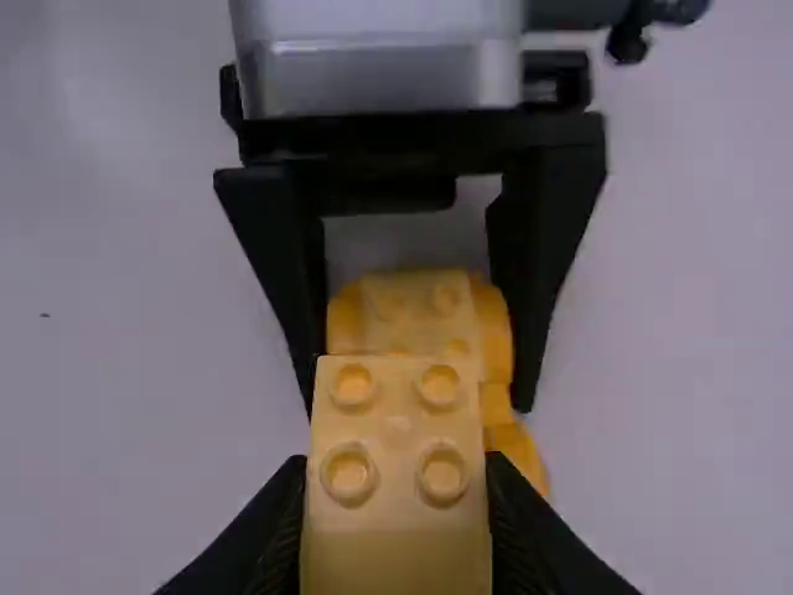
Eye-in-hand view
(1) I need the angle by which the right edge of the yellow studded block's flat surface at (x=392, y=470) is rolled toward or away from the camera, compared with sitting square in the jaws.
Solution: 1 deg away
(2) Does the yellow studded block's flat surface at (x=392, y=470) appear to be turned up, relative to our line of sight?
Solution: yes
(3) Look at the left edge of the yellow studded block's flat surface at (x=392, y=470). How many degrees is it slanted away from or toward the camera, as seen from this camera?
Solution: 1 deg away
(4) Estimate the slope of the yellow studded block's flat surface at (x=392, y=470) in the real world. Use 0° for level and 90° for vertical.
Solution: 1 deg
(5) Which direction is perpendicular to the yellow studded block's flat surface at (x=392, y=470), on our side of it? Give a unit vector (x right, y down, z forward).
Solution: (-0.01, -0.52, -0.85)
